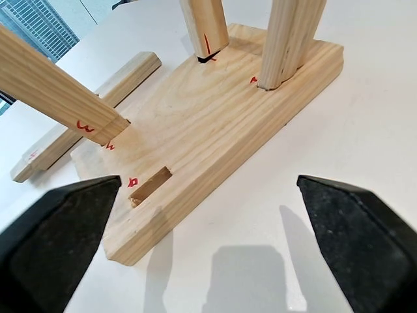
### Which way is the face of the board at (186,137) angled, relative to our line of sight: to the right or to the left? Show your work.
Normal (right, down, forward): (-0.34, -0.54, -0.77)
Result: left

